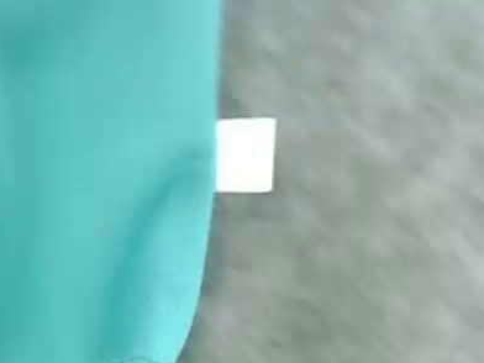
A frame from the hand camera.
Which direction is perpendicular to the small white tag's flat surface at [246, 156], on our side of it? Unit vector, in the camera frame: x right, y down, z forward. x=0.30, y=0.12, z=-0.95
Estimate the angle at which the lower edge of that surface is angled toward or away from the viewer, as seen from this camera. 5° away
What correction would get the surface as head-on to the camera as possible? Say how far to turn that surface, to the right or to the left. turn it 18° left
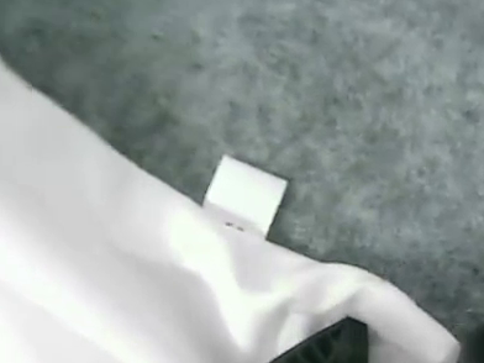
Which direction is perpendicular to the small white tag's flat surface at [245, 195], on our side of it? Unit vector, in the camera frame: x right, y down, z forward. x=-0.15, y=0.00, z=-0.99
